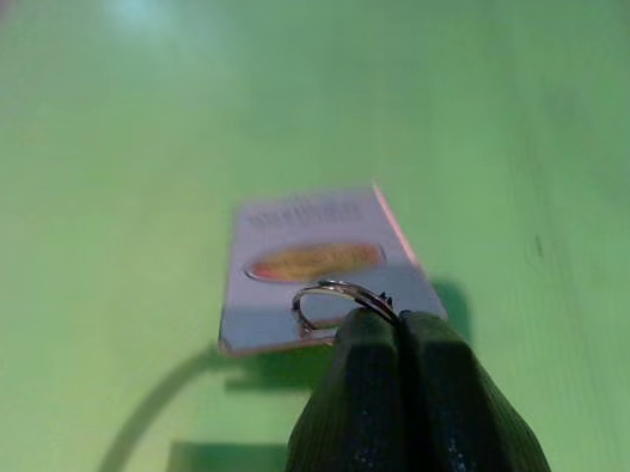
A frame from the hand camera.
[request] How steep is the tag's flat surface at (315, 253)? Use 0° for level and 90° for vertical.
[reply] 9°.
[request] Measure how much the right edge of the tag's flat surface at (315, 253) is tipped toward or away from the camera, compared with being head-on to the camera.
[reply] 4° toward.
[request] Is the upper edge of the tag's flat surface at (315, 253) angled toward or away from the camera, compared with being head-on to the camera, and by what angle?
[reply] 37° away.
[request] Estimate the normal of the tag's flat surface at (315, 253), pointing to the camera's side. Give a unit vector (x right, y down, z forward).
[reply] (-0.06, -0.63, -0.77)
